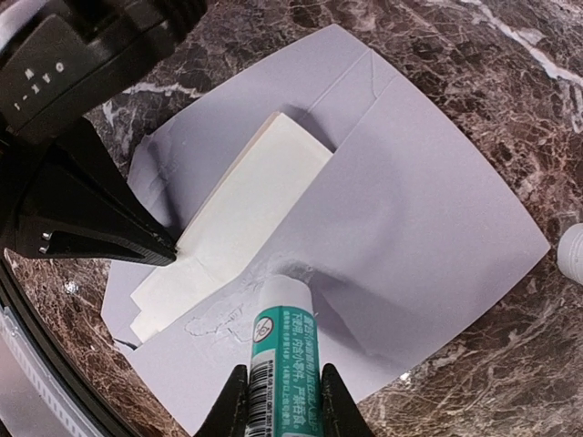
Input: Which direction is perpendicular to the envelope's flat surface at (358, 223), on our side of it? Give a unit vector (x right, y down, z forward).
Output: (-0.30, 0.07, -0.95)
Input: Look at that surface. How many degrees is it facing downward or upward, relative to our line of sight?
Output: down by 5°
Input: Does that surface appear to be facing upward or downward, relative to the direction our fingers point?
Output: up
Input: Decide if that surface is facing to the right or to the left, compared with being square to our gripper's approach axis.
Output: left
